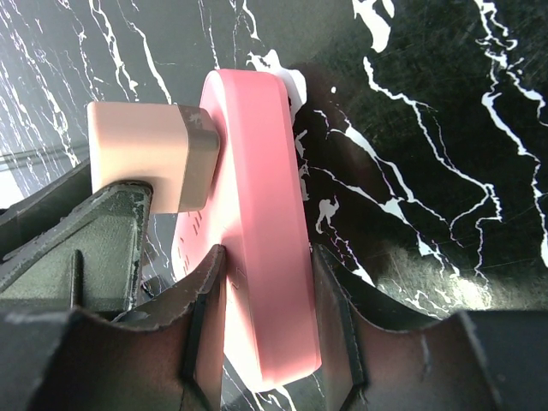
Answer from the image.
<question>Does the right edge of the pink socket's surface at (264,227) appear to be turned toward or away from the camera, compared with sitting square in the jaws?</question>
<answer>away</answer>
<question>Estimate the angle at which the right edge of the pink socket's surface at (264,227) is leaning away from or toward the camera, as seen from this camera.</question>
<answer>away by 13°</answer>
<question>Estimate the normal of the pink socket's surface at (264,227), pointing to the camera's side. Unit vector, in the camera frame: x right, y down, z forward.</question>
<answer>[0.26, -0.03, -0.97]</answer>
